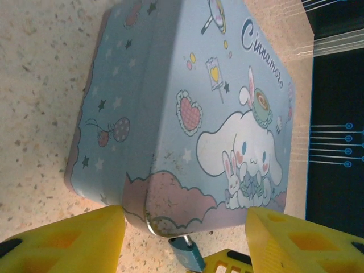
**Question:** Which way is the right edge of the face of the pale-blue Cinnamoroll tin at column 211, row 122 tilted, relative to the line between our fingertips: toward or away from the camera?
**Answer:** away

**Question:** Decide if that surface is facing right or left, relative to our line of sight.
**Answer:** right

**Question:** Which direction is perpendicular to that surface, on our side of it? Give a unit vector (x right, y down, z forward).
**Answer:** (0.75, 0.02, -0.67)

